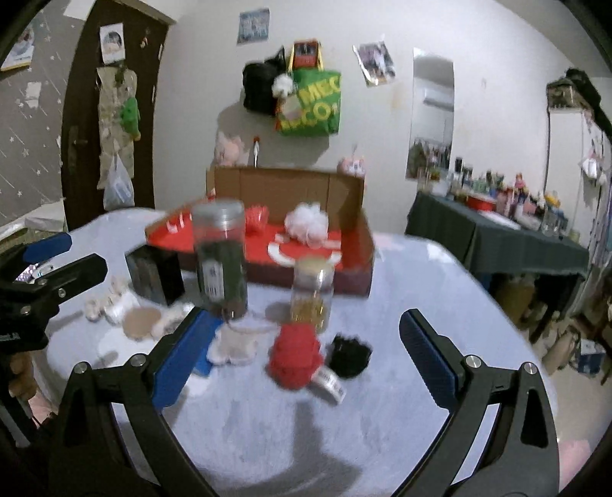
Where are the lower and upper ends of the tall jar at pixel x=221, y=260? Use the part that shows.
x=227, y=319 and x=219, y=200
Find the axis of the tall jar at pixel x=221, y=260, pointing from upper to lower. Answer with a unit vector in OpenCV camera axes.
(-0.07, 0.94, 0.34)
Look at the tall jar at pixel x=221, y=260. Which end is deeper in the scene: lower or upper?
Lower.
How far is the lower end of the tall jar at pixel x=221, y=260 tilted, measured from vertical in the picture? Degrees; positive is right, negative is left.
4
